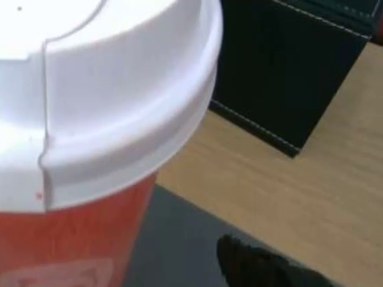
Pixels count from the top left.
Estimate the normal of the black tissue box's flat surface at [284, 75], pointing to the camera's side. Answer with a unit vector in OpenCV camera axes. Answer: [-0.38, 0.54, -0.75]
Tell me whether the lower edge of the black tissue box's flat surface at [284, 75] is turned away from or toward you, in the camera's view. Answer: Away.
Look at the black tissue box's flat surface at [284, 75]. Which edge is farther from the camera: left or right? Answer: The left edge.
